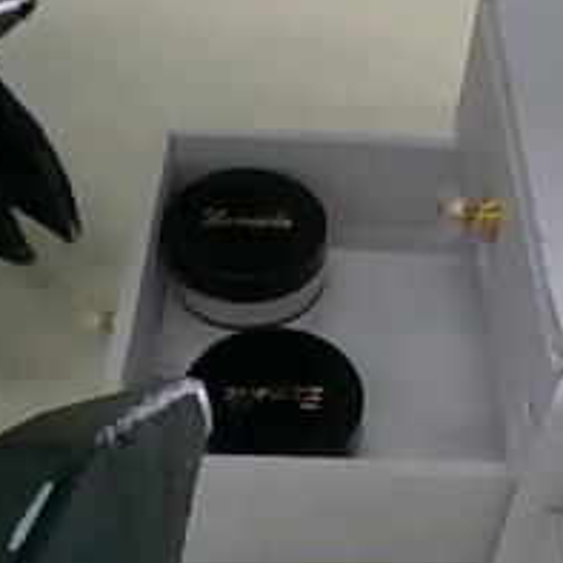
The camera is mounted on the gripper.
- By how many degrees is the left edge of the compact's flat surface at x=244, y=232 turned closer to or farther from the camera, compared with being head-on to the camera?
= 3 degrees closer
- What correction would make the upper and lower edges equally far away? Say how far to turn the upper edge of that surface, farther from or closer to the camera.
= turn it 41 degrees closer to the camera
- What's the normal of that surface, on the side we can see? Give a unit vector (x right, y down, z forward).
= [0.06, -0.62, -0.78]
